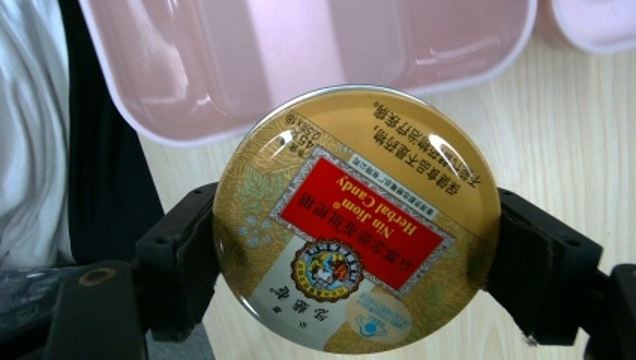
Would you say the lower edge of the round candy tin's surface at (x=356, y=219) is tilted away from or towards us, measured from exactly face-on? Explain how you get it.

Normal (right, down, forward): (-0.01, 0.25, -0.97)
Result: away

